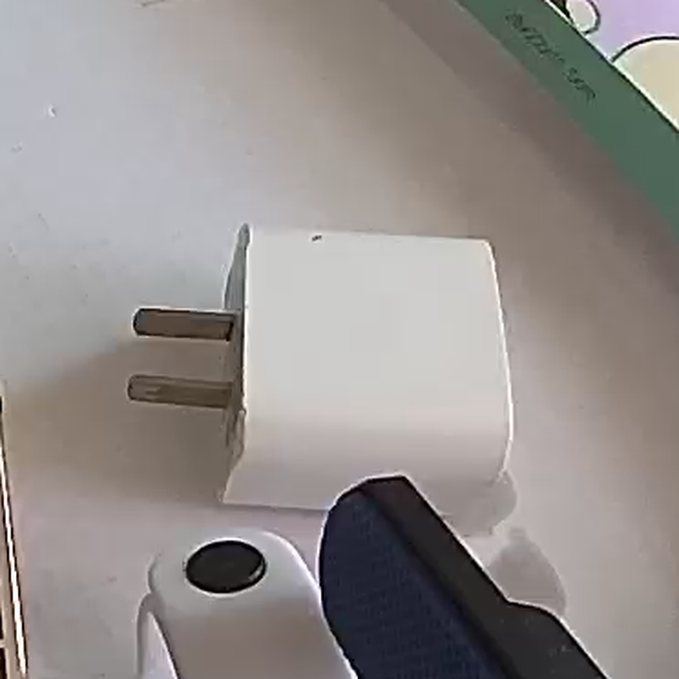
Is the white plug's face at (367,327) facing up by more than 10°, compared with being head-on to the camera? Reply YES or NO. YES
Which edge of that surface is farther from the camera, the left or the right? right
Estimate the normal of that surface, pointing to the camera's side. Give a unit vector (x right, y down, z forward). [0.22, -0.52, -0.83]
